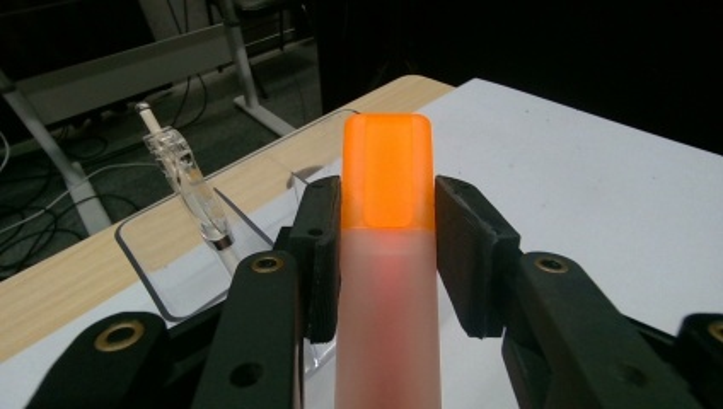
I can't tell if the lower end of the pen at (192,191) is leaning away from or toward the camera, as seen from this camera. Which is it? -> away from the camera
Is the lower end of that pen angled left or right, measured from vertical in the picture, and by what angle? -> right by 30 degrees
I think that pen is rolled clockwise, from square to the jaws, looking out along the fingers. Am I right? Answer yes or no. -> no
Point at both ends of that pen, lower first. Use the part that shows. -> (238,270) and (142,102)
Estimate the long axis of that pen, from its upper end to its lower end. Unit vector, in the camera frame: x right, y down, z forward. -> (0.34, 0.86, 0.37)
